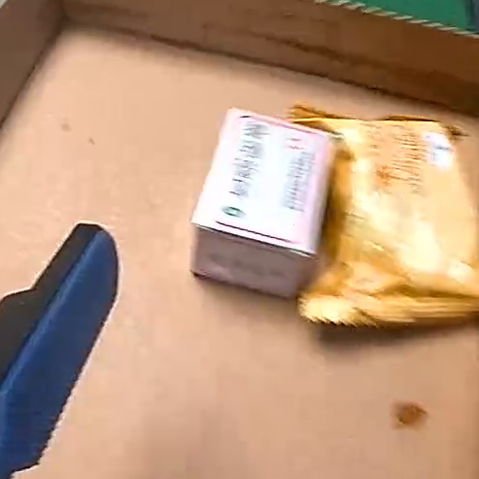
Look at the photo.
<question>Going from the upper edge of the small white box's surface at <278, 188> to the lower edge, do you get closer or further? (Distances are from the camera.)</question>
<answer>Closer</answer>
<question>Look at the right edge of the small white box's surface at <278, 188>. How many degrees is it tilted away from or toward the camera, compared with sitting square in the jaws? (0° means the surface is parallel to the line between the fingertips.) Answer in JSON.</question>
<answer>{"direction": "away", "degrees": 12}</answer>
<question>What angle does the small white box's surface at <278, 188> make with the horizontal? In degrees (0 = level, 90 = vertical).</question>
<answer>2 degrees</answer>
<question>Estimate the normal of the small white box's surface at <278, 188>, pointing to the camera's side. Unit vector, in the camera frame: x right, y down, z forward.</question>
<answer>[0.10, -0.43, -0.90]</answer>
